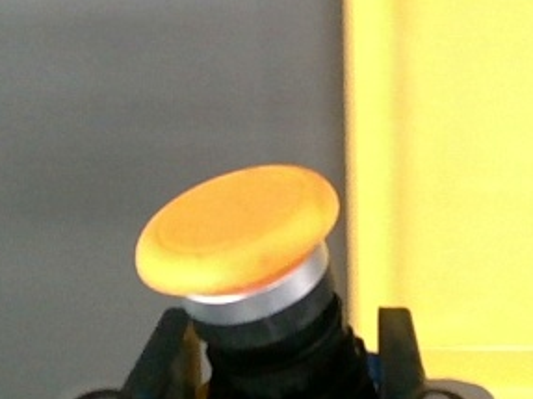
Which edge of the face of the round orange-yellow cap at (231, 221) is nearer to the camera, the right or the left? Right
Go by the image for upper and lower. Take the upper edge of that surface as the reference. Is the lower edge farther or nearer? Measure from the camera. Nearer
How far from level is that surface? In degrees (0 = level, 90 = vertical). 87 degrees
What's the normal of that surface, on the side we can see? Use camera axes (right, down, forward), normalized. (-0.28, -0.84, -0.46)
